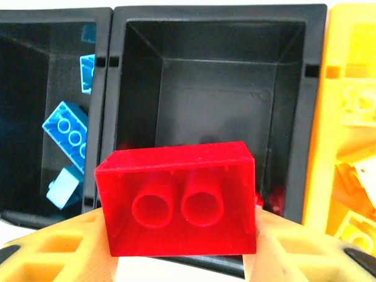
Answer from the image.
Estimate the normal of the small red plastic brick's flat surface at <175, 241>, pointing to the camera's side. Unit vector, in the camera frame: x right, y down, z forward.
[-0.04, 0.19, -0.98]
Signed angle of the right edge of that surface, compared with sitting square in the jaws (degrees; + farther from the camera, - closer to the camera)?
-4
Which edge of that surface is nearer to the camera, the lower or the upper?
The upper edge.
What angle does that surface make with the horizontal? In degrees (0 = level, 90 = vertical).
13 degrees.
